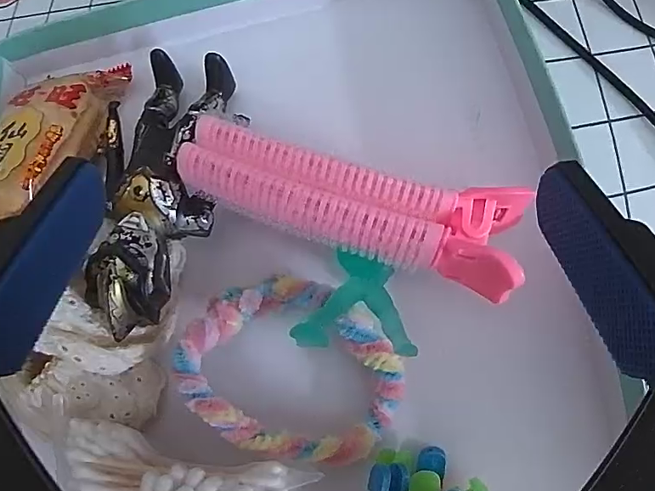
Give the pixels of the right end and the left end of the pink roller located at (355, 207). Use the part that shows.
(532, 254) and (181, 145)
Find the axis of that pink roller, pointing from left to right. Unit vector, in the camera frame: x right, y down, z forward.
x=0.93, y=0.33, z=-0.16
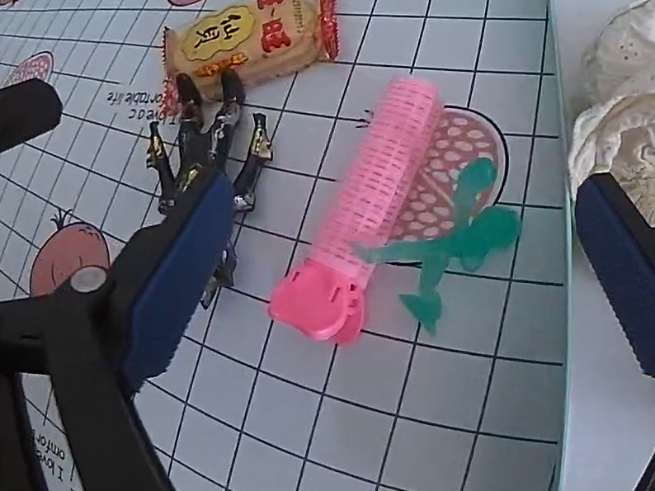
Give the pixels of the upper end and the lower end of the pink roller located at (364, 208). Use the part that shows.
(424, 80) and (303, 334)
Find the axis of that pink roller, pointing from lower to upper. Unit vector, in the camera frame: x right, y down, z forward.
x=0.44, y=-0.89, z=0.09
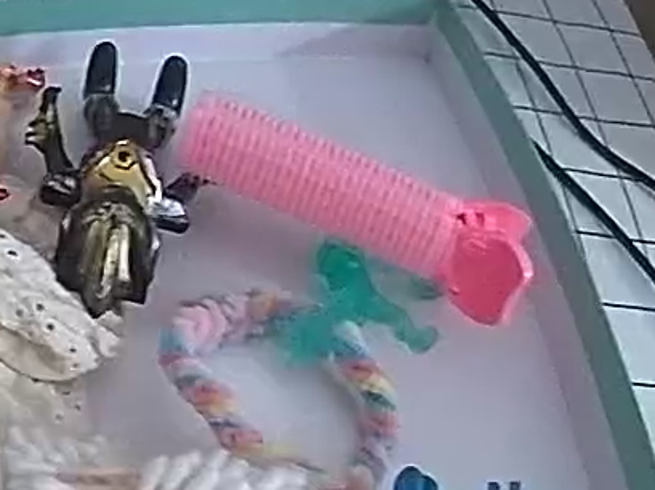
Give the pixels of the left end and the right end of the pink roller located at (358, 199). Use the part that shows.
(183, 125) and (529, 282)
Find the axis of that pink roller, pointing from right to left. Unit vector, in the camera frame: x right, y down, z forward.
x=-0.92, y=-0.39, z=-0.05
